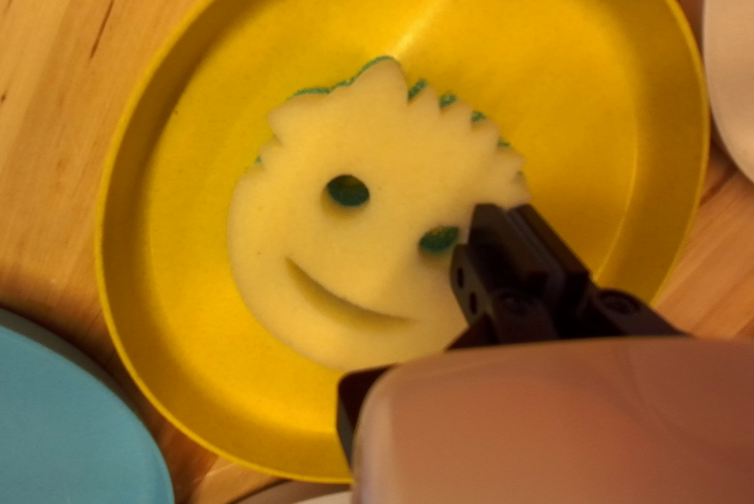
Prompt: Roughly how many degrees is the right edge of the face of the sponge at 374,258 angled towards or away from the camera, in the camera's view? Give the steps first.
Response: Normal (right, down, forward): x=0.13, y=0.40, z=-0.91
Result: Away by 8°.

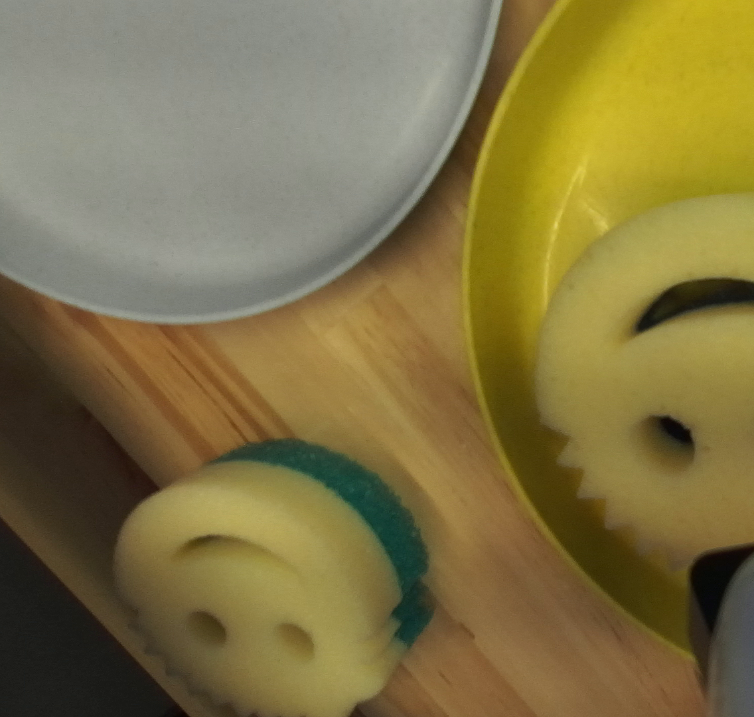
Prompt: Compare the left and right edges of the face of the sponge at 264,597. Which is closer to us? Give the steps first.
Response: Normal (right, down, forward): x=-0.50, y=0.29, z=-0.81
Result: Right.

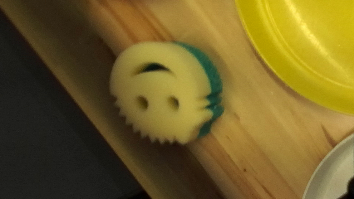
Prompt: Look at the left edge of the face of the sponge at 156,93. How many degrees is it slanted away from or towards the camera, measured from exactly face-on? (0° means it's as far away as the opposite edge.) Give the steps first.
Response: Normal (right, down, forward): x=-0.60, y=0.17, z=-0.78
Result: Away by 40°.

